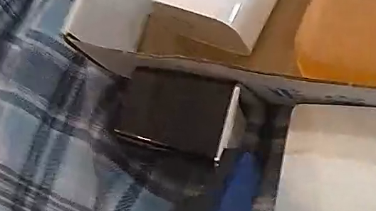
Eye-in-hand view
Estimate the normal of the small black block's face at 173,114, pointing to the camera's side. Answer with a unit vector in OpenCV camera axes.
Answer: [-0.49, -0.24, -0.84]
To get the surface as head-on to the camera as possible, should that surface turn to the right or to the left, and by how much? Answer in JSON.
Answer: {"turn": "right", "degrees": 32}
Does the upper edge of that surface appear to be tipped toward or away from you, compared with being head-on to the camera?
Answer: away
